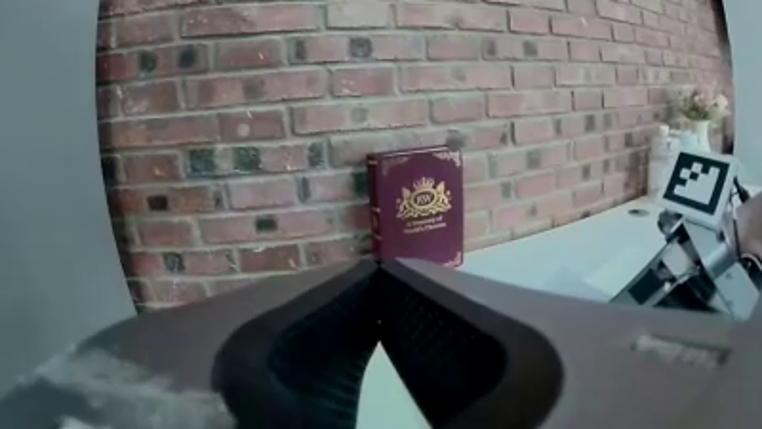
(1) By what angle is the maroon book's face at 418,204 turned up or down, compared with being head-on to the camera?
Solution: 18° down
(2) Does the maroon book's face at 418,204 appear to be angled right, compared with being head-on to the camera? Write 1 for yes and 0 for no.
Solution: 1
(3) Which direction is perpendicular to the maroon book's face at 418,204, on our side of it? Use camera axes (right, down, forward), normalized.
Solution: x=0.27, y=0.32, z=-0.91
